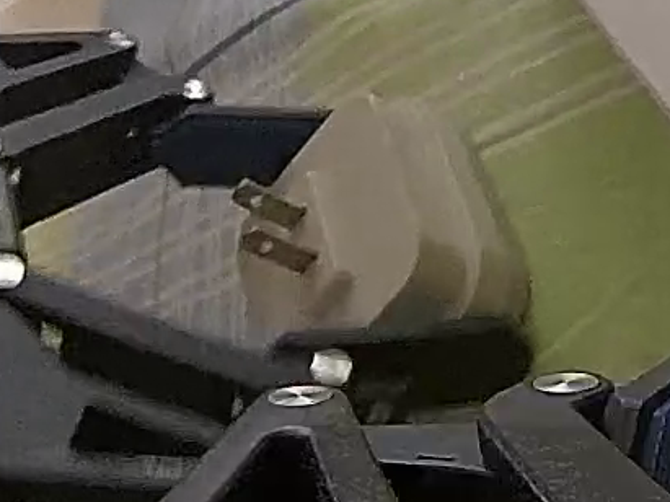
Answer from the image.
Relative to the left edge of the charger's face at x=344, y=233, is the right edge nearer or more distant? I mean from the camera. Nearer
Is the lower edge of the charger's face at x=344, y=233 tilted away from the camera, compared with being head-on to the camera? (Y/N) N
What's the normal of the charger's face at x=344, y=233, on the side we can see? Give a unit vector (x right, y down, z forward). x=-0.68, y=-0.38, z=-0.62
